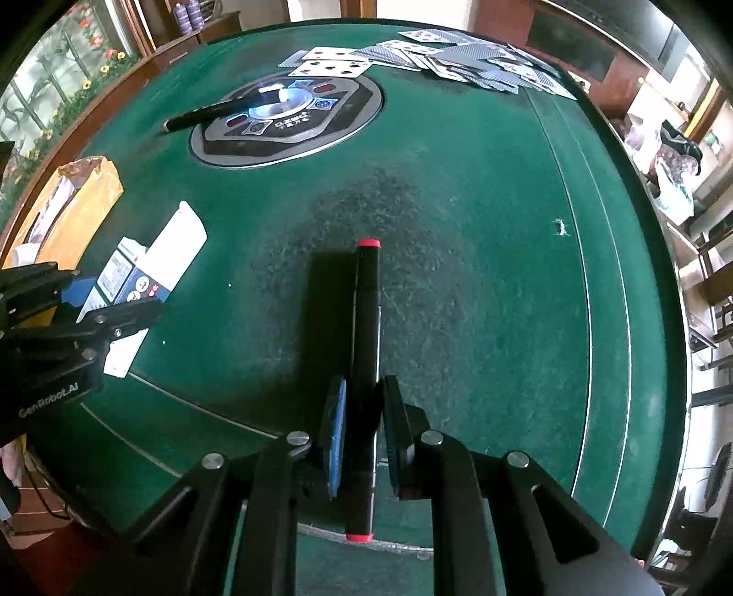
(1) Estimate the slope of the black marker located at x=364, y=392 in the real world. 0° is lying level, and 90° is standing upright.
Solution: 2 degrees
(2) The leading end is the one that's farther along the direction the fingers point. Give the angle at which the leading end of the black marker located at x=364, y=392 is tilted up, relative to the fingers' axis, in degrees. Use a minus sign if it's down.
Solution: 55
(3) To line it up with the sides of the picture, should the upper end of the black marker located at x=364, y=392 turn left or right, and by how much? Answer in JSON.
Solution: {"turn": "left", "degrees": 3}
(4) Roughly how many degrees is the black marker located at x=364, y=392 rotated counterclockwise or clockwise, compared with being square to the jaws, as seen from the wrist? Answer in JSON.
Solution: {"direction": "clockwise", "degrees": 3}
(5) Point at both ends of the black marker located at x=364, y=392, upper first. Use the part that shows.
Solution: x=370, y=239 and x=356, y=541
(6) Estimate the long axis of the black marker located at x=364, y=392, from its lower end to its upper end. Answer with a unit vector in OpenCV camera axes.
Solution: (0.04, -0.92, 0.39)
